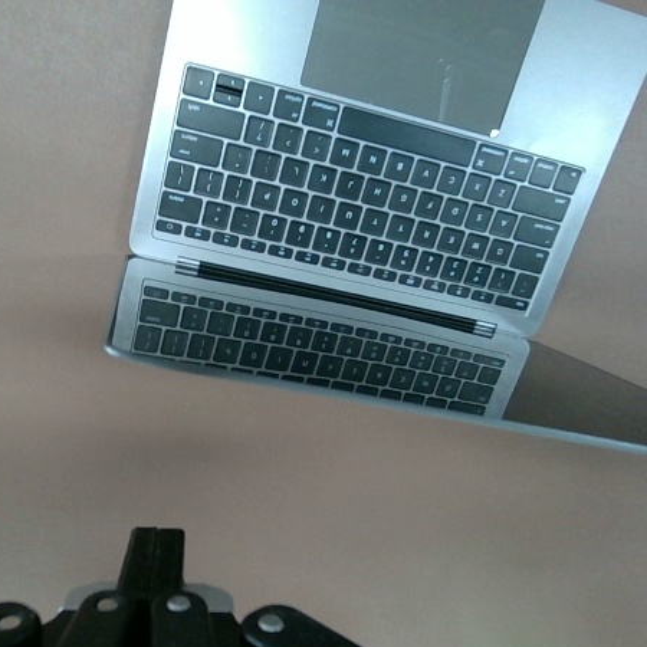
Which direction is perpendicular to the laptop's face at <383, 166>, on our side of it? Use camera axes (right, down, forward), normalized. x=0.30, y=0.26, z=-0.92
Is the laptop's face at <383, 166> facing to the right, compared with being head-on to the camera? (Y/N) Y
